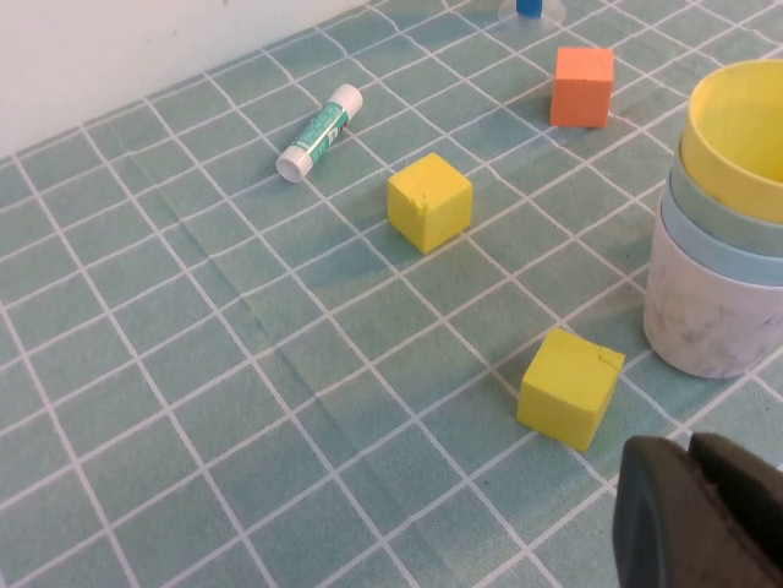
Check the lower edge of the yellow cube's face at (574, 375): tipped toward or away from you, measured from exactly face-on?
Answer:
Toward me.
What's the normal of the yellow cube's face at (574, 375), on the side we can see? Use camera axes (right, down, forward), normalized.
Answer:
x=-0.08, y=-0.61, z=-0.79
